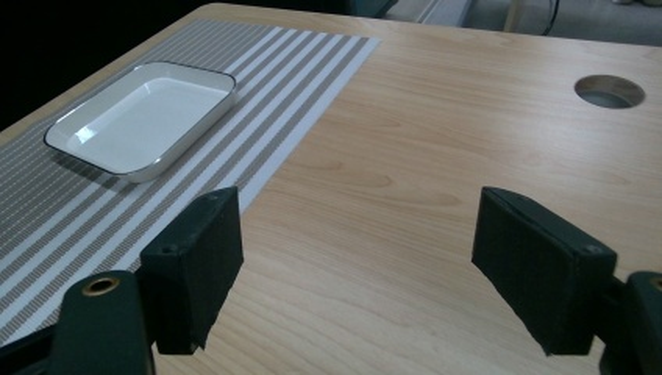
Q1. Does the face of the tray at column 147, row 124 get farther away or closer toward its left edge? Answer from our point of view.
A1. farther away

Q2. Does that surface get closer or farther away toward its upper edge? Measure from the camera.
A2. farther away

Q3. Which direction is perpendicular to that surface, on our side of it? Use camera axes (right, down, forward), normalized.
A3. (-0.13, -0.63, -0.77)

